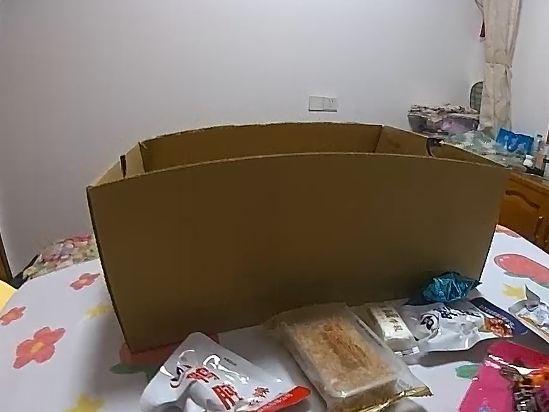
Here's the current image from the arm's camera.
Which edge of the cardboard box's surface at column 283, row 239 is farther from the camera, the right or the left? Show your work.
Normal (right, down, forward): [0.23, 0.33, -0.92]
Result: Right
